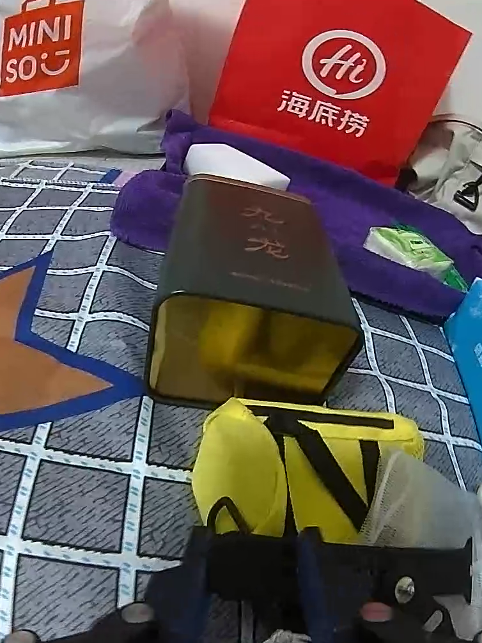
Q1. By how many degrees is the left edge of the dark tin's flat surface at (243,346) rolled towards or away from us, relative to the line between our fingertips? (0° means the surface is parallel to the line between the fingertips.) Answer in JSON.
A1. {"direction": "towards", "degrees": 3}

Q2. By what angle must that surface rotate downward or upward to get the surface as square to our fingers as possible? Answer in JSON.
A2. {"turn": "up", "degrees": 43}

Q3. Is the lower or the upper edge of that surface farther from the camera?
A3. The lower edge.

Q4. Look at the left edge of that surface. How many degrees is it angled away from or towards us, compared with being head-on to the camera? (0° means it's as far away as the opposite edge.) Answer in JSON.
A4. {"direction": "towards", "degrees": 3}

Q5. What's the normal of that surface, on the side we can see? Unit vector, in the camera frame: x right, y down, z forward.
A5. x=0.03, y=0.66, z=-0.75

